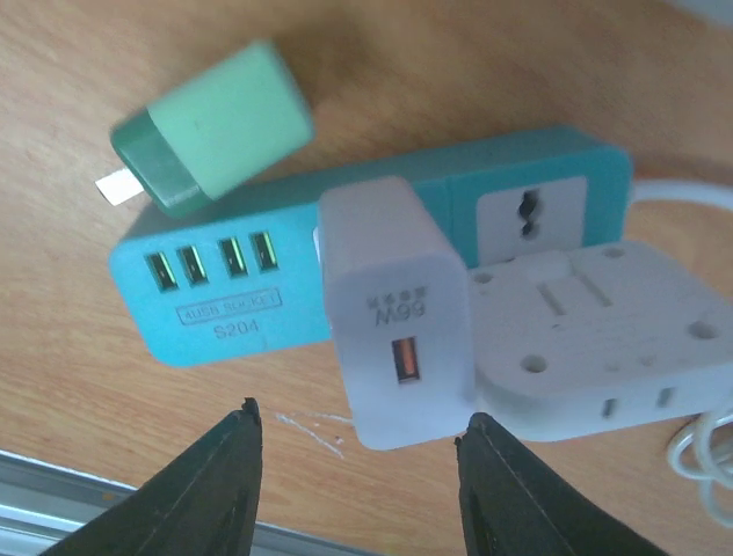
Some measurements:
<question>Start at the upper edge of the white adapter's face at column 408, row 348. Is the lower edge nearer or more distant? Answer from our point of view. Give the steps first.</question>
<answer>Normal (right, down, forward): x=0.12, y=0.47, z=-0.88
Result: more distant</answer>
